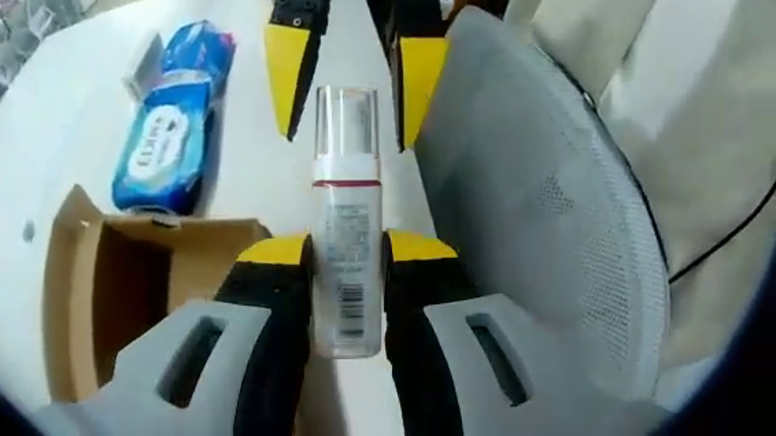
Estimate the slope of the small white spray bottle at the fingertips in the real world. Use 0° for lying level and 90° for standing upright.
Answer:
19°
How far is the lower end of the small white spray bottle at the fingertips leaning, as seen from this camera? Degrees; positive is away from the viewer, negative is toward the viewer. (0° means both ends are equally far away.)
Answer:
0
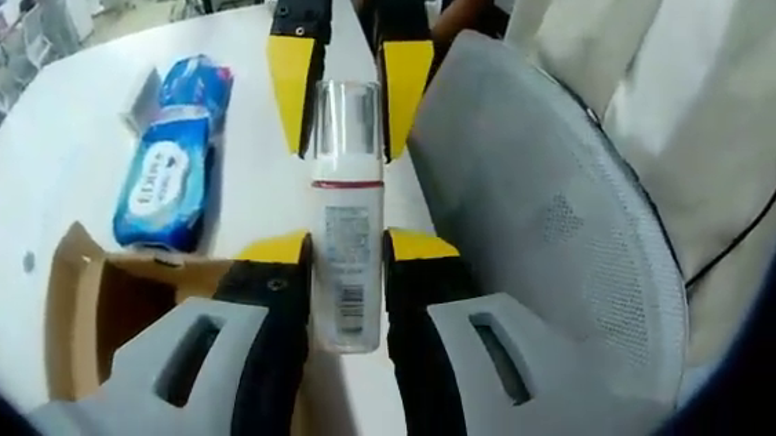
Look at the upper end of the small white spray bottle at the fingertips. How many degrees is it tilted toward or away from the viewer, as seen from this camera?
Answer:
toward by 15°
